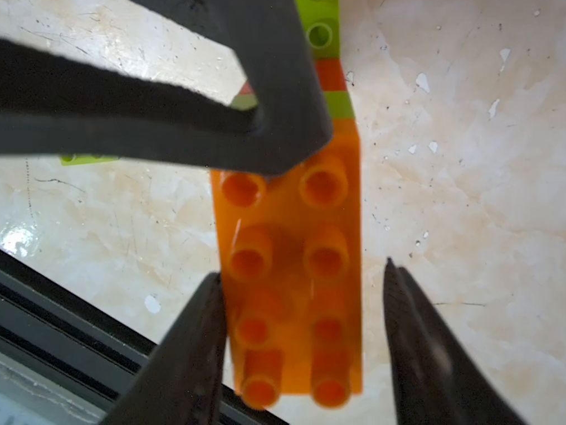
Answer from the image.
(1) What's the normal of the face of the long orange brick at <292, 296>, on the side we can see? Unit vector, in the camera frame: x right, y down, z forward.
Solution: x=-0.09, y=0.52, z=-0.85
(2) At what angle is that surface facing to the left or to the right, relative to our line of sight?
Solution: to the left by 5°
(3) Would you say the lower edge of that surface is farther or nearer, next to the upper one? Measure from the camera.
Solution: farther
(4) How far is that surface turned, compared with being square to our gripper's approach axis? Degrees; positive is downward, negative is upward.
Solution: -14
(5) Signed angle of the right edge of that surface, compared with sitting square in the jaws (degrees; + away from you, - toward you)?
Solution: -2
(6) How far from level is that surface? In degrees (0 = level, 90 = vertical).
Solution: 2°
